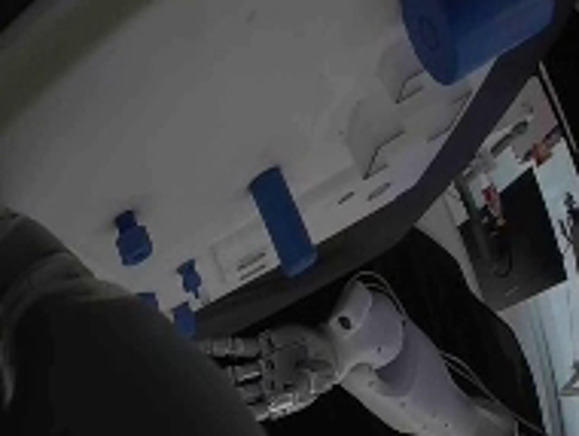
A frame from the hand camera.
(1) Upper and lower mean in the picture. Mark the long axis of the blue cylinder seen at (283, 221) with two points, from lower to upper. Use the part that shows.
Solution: (304, 269) and (262, 175)
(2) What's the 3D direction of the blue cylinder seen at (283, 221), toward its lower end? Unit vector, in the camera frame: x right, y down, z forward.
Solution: (0.48, 0.85, -0.20)
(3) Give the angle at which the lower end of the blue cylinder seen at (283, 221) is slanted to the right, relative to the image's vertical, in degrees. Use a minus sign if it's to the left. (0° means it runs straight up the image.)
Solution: 24
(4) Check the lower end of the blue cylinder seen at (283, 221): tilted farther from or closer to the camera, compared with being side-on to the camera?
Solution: closer to the camera
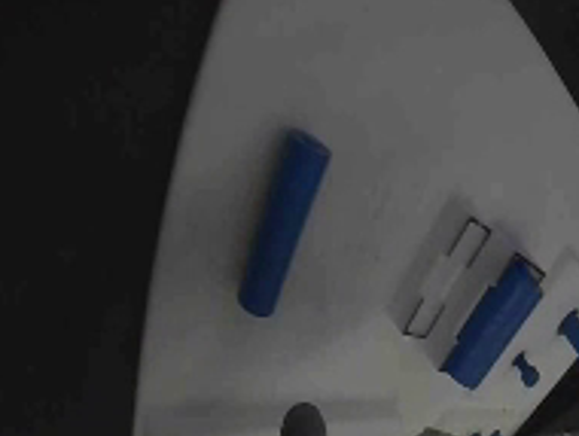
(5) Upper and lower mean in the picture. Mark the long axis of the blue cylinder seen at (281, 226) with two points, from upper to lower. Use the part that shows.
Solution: (313, 138) and (252, 314)
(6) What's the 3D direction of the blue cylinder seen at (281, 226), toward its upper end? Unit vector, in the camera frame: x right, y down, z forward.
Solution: (0.38, -0.90, -0.22)
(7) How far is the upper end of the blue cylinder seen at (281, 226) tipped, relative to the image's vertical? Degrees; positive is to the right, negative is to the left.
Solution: 19
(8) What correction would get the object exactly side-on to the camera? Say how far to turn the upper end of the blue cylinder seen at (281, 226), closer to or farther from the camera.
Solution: turn it 15 degrees farther from the camera
